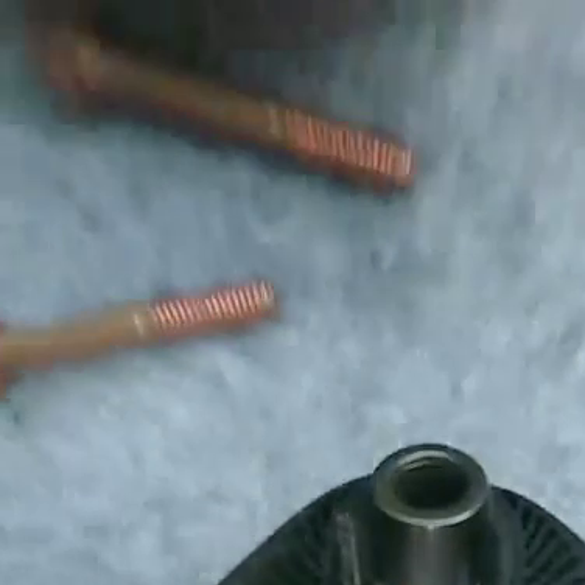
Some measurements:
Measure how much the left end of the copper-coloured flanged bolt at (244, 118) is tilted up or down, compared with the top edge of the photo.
Up by 18 deg.
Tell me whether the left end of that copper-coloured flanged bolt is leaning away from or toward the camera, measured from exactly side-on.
Away from the camera.
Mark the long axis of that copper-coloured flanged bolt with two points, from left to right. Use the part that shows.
(42, 54) and (414, 174)
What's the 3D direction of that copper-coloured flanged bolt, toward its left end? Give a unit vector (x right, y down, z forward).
[-0.96, -0.27, 0.11]
